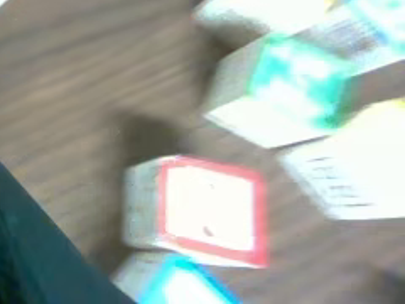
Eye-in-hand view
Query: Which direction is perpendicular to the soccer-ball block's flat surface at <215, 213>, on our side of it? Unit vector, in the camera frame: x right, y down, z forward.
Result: [0.49, -0.20, -0.85]
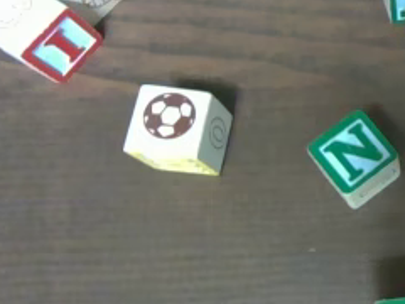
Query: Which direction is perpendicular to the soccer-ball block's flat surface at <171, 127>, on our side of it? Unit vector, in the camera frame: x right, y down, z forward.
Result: [-0.34, -0.27, -0.90]
